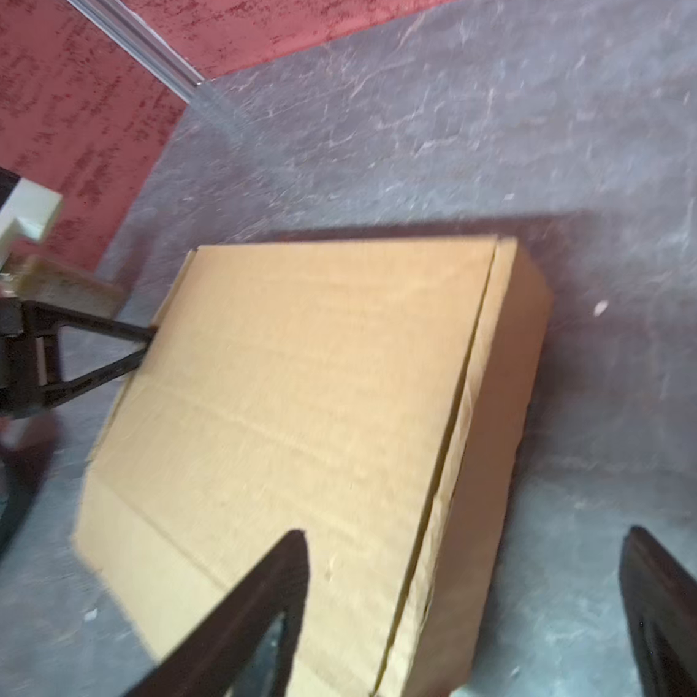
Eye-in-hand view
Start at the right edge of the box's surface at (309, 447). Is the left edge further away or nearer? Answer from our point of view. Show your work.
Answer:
Normal (right, down, forward): (-0.67, -0.35, -0.65)
Result: Further away.
